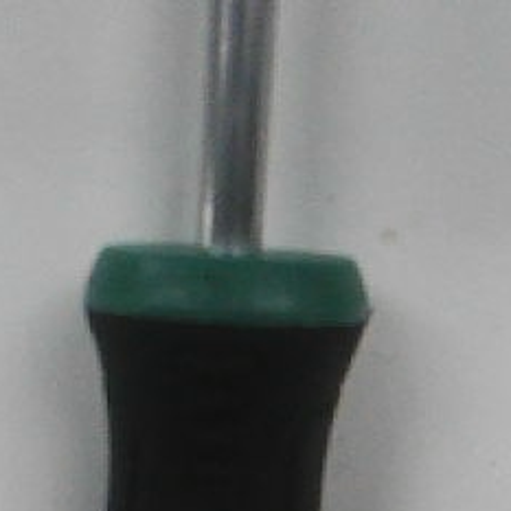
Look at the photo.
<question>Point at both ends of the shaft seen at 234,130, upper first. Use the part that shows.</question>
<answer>240,0 and 229,251</answer>
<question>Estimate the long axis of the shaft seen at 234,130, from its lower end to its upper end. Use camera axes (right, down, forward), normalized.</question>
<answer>(0.04, -1.00, -0.02)</answer>
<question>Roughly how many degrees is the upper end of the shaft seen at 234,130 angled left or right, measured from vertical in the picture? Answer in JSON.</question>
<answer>{"direction": "right", "degrees": 2}</answer>
